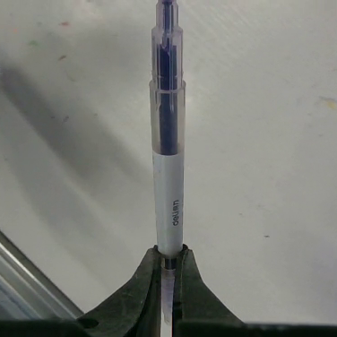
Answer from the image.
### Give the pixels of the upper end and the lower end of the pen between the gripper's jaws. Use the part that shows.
(167, 0) and (169, 269)

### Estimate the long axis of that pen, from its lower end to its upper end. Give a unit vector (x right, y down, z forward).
x=0.00, y=-0.82, z=-0.58

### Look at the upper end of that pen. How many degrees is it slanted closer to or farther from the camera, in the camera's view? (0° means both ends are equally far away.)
closer to the camera by 36 deg

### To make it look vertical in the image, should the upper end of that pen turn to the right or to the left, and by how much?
0 deg

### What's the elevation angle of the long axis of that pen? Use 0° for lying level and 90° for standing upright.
18 deg

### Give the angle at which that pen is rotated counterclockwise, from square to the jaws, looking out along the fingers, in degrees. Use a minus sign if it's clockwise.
-2

